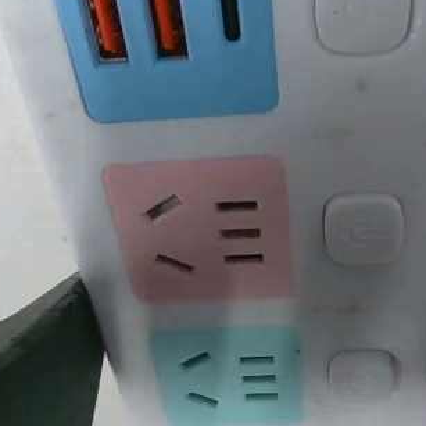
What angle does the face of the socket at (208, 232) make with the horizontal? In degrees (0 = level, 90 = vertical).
3°
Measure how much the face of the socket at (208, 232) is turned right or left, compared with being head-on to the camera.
Left by 9°
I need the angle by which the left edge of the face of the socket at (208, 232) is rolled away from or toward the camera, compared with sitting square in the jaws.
Away from the camera by 2°
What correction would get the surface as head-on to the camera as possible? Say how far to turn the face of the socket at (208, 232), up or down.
Turn it up by 34°
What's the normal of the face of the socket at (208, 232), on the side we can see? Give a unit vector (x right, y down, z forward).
[-0.13, 0.53, -0.84]
